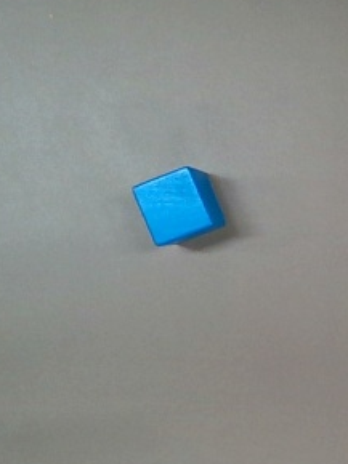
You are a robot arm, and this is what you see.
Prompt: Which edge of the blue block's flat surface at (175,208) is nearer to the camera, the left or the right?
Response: right

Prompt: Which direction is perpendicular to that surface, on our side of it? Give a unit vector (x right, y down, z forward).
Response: (-0.26, 0.04, -0.96)

